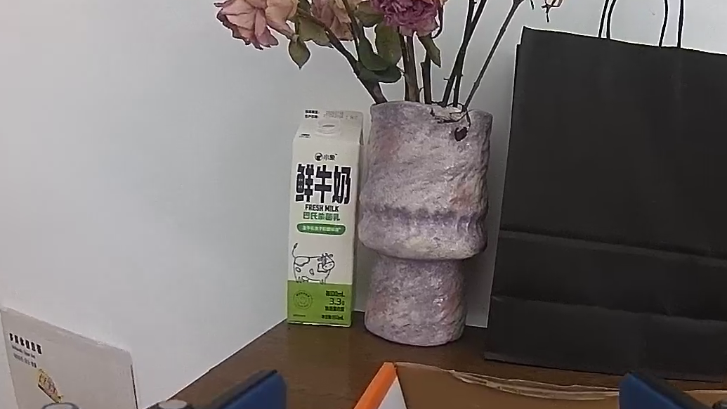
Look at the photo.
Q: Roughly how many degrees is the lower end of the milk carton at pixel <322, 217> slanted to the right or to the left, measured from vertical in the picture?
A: 4° to the left
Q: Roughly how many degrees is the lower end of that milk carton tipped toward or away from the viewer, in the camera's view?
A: 7° away from the viewer
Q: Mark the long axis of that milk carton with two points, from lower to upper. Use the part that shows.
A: <317, 324> and <332, 109>
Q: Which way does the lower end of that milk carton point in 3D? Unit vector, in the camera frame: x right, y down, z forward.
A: x=-0.08, y=0.99, z=0.09
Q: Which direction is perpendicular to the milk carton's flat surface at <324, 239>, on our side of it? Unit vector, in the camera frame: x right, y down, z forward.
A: x=-0.08, y=0.09, z=-0.99
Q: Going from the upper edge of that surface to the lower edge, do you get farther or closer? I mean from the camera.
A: farther
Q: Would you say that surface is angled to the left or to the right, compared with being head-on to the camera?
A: to the left
